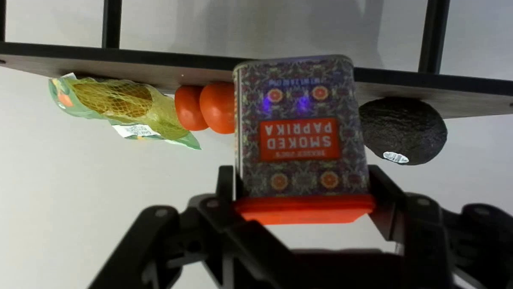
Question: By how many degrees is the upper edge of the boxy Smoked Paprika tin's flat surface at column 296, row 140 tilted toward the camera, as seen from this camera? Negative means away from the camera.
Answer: -23

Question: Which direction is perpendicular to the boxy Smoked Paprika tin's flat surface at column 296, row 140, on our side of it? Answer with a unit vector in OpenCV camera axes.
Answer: (-0.07, -0.38, -0.92)

